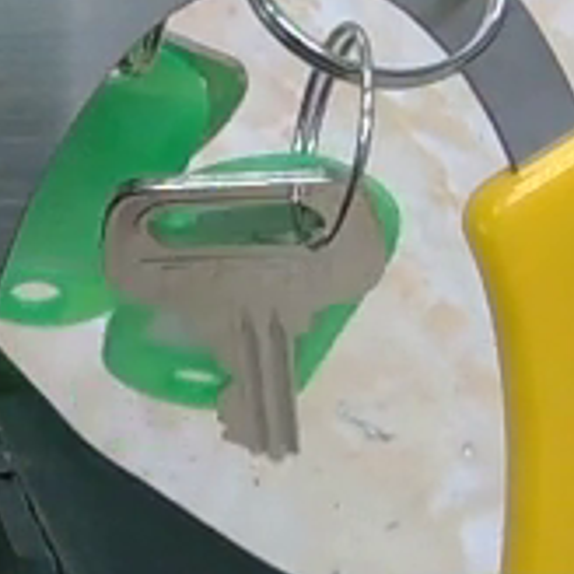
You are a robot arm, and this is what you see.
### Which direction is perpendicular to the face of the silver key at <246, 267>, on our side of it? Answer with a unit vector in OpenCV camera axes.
(0.24, 0.49, -0.84)

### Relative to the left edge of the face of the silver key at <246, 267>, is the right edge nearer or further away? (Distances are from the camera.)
further away

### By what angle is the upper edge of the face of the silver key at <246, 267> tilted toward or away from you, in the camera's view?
toward by 29°

